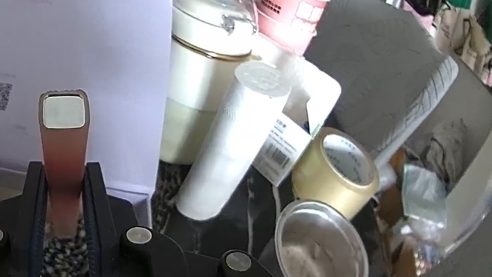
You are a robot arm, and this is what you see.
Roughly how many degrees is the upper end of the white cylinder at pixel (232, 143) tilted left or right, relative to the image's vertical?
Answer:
Right by 28 degrees
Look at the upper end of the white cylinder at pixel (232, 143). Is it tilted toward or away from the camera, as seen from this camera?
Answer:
Toward
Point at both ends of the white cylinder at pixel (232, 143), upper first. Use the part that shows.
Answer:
(269, 65) and (188, 218)
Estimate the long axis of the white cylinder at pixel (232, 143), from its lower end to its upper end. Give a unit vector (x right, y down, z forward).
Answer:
[0.41, -0.73, -0.55]
